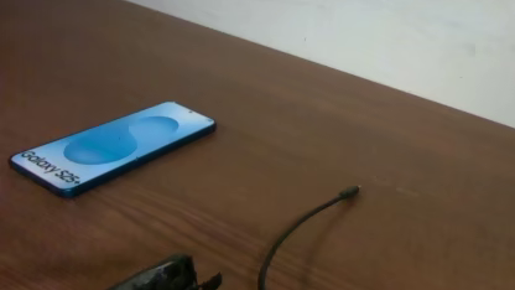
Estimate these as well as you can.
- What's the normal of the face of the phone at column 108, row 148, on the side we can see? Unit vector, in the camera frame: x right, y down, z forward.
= (0.03, -0.84, -0.54)
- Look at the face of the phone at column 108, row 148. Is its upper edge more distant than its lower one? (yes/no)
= Yes.
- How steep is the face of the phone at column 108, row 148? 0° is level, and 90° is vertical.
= 1°.
